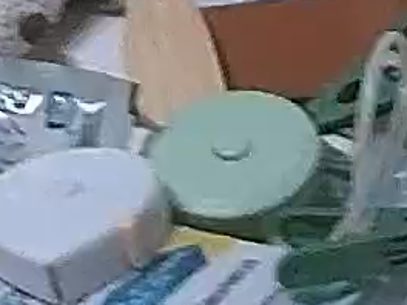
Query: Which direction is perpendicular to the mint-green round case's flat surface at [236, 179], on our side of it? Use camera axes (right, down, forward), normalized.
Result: x=-0.11, y=-0.65, z=-0.75
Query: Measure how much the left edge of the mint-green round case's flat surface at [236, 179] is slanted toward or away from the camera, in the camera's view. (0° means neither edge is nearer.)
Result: away by 7 degrees
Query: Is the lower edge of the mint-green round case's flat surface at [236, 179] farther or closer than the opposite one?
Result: closer
